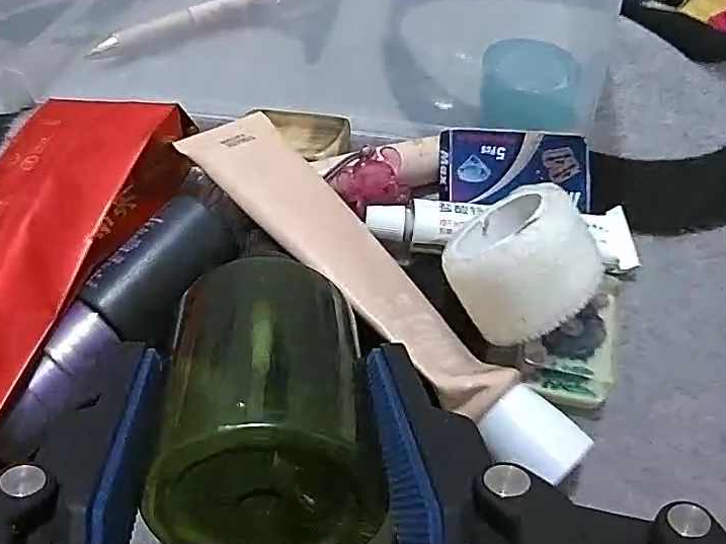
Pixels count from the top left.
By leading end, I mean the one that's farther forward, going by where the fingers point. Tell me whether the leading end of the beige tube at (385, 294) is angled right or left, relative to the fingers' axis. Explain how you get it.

Ends: upper (203, 112); lower (563, 477)
Axis, lower to upper (right, down, forward): (-0.64, -0.65, 0.42)
Fingers: (-0.16, -0.35, 0.92)
Result: left

